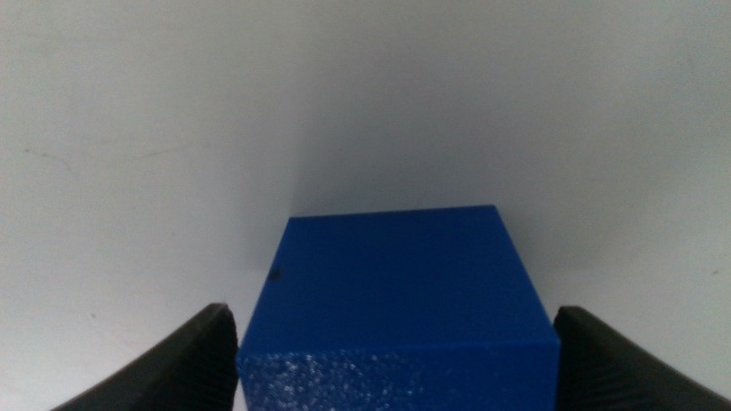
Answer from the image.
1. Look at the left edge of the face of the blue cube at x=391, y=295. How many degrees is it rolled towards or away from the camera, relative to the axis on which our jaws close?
Away by 4 degrees.
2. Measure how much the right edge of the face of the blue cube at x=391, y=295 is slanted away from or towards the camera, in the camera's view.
Towards by 3 degrees.
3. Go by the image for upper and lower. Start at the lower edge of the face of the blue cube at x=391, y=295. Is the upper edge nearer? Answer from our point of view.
No.
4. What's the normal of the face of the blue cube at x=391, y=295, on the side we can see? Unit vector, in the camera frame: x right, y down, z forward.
(-0.06, -0.91, -0.42)
